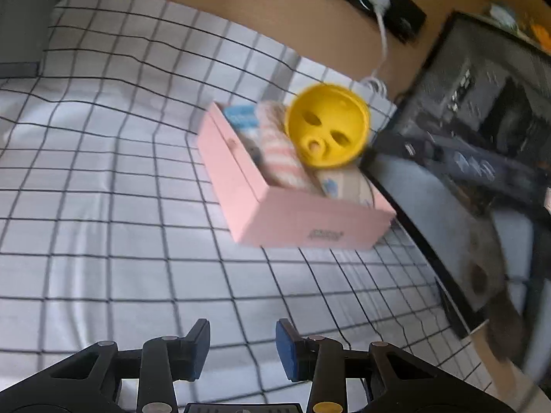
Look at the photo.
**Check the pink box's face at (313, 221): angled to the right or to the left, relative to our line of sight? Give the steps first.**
Normal (right, down, forward): (0.40, 0.63, -0.67)
Result: Right.

